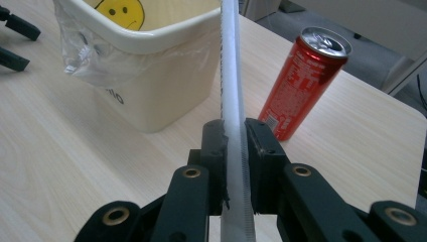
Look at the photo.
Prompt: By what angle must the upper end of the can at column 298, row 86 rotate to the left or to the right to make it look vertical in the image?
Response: turn it 34° left

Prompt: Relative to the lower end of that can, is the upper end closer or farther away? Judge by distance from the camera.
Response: closer

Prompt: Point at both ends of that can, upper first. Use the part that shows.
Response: column 334, row 32 and column 267, row 133

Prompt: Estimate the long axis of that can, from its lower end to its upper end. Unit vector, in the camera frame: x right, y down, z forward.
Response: x=0.22, y=-0.64, z=-0.74

